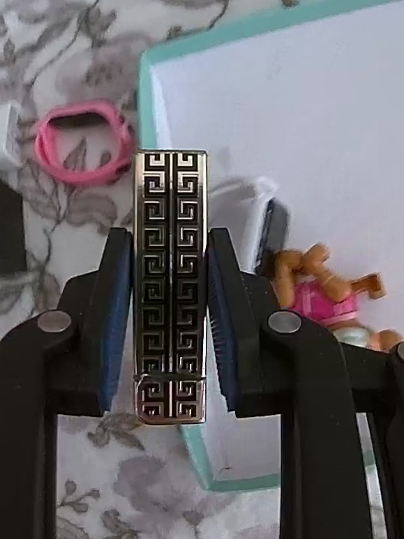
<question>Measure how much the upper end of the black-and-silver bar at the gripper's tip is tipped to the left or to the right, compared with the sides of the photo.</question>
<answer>to the right by 1 degree</answer>
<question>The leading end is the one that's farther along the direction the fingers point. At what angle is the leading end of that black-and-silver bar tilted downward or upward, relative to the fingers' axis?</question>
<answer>upward by 64 degrees</answer>
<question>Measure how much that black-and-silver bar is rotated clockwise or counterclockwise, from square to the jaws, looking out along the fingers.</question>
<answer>0 degrees</answer>
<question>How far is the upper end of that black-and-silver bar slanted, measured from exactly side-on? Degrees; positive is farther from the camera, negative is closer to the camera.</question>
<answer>-12</answer>
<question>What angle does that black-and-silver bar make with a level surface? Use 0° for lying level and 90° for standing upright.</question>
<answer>16 degrees</answer>
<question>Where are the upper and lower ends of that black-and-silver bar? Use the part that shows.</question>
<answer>(170, 148) and (168, 426)</answer>
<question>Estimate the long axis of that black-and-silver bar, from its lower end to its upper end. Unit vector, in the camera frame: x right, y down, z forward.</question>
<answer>[0.01, -0.99, -0.14]</answer>
